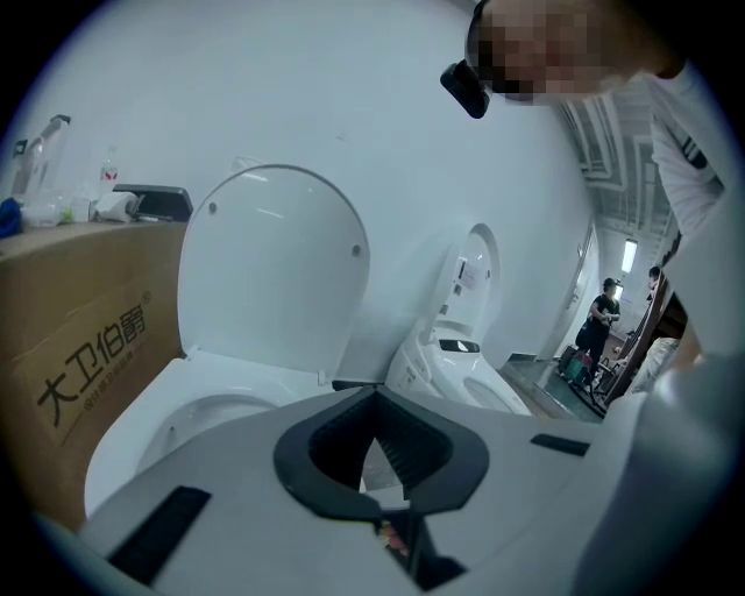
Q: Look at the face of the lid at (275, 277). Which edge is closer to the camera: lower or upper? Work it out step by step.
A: Normal (right, down, forward): (0.31, 0.27, -0.91)
Result: The upper edge
